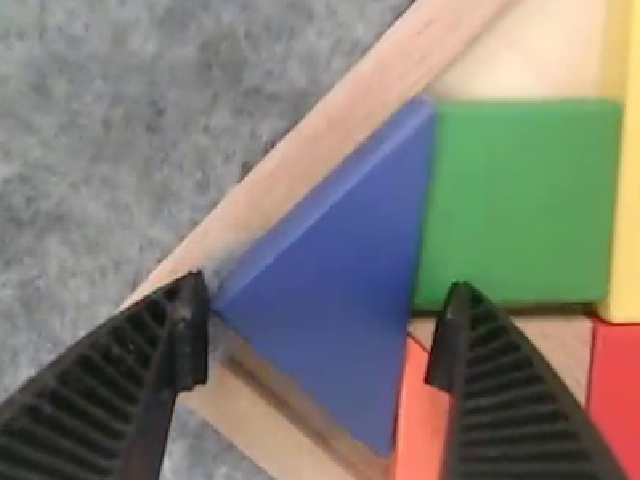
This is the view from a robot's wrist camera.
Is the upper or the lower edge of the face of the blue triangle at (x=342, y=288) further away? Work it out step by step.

Normal (right, down, forward): [0.15, 0.27, -0.95]
Result: lower

